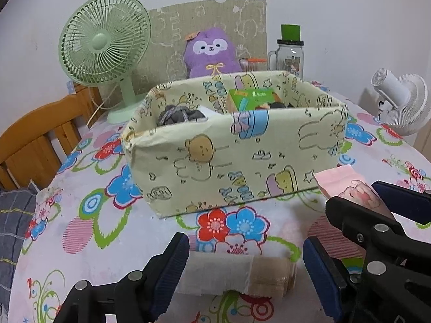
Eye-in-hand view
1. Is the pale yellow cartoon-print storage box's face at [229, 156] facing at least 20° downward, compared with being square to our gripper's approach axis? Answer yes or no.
yes
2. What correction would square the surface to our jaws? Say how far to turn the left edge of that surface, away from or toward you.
turn it away from me by 14°
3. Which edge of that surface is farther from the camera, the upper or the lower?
the lower edge
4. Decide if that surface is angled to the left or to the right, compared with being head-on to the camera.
to the right
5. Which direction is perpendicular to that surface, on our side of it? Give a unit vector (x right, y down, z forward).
[0.14, 0.60, -0.79]
